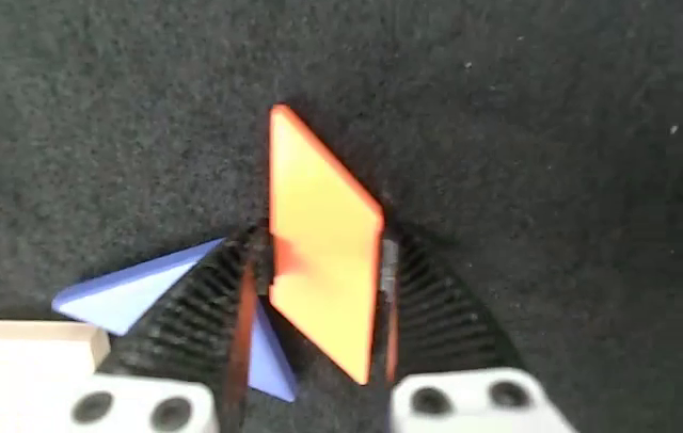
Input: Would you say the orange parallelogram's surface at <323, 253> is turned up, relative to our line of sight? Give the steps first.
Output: Normal (right, down, forward): x=-0.07, y=0.43, z=-0.90
Result: Nope
